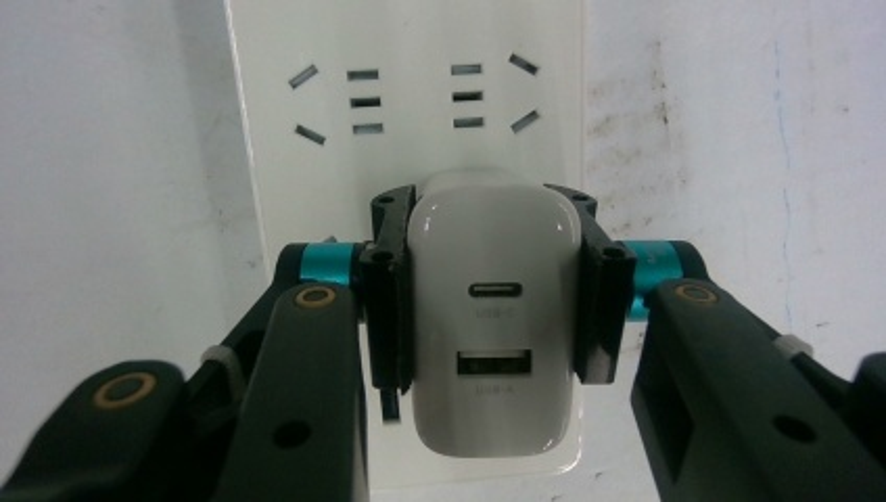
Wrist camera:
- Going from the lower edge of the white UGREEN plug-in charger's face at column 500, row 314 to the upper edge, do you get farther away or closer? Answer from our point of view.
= closer
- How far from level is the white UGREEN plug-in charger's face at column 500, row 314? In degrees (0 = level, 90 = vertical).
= 3 degrees
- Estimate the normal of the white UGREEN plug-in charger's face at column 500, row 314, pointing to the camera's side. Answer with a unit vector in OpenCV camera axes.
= (0.01, 0.22, -0.98)
